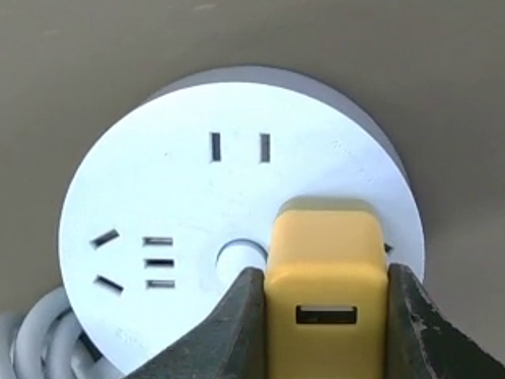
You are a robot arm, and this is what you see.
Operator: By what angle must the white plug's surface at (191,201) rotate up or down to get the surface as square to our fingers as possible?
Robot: turn it 32° down
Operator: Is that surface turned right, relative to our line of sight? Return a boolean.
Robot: false
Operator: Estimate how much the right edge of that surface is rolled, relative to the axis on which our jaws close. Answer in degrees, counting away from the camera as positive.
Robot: -2
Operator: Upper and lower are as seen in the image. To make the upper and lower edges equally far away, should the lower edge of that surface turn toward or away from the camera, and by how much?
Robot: turn it 19° toward the camera
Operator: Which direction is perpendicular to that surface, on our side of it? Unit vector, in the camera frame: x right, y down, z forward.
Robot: (-0.17, 0.30, -0.94)
